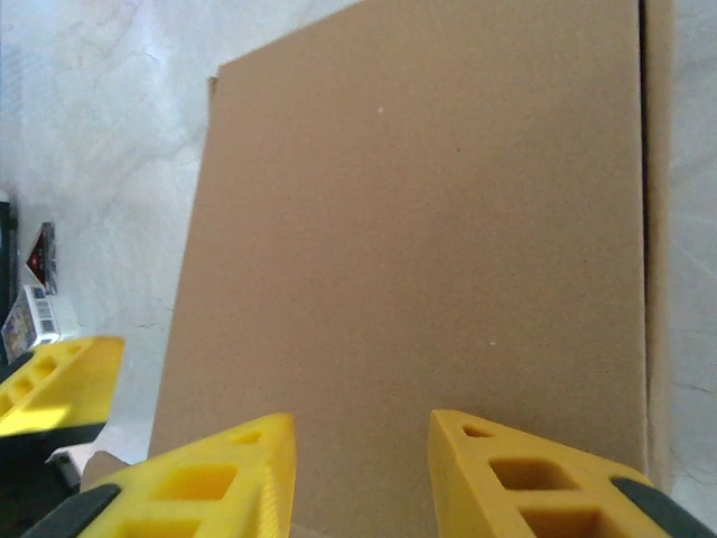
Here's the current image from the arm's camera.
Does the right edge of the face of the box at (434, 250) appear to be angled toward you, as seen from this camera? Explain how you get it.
Normal (right, down, forward): (-0.55, -0.17, -0.82)
Result: yes

